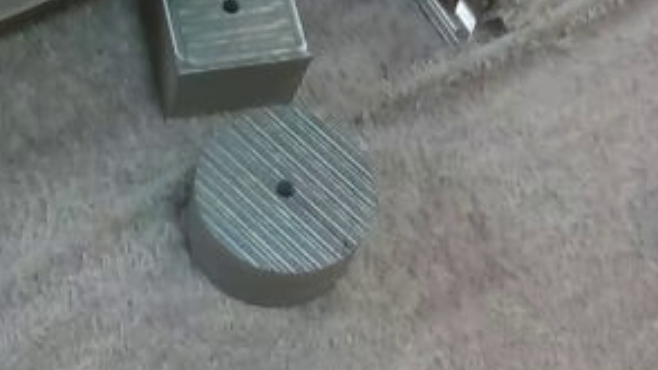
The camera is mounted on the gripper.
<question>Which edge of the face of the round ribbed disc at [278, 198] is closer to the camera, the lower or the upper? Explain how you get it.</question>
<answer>Normal (right, down, forward): x=0.19, y=-0.38, z=-0.91
Result: lower</answer>
